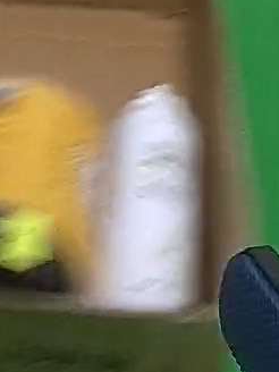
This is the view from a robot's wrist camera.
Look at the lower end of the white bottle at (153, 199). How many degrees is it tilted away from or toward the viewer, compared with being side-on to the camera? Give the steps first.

Ends: lower (144, 313); upper (157, 84)
Axis, upper to lower (right, down, forward): x=-0.04, y=0.64, z=-0.77
Result: 51 degrees toward the viewer.

